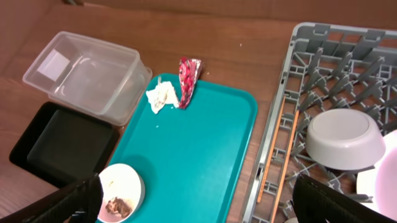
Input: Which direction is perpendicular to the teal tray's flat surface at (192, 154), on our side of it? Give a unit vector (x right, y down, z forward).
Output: [-0.20, -0.38, -0.90]
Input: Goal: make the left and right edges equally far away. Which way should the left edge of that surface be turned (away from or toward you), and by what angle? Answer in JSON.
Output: {"turn": "toward", "degrees": 13}
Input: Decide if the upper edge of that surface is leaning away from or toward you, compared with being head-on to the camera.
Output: away
